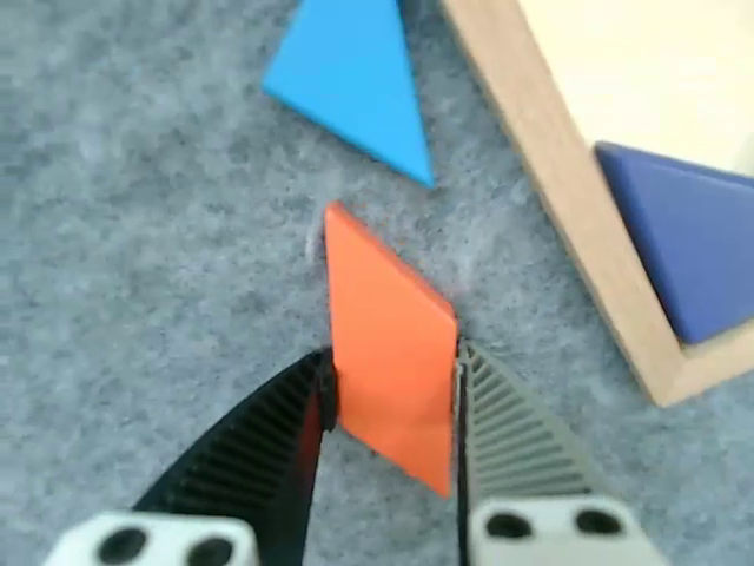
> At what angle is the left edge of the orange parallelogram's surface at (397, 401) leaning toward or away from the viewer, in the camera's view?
8 degrees away
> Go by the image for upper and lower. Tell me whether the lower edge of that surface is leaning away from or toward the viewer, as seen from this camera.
Away
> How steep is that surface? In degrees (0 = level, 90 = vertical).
8 degrees
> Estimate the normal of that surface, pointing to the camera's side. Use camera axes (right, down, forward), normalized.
x=-0.15, y=0.36, z=-0.92
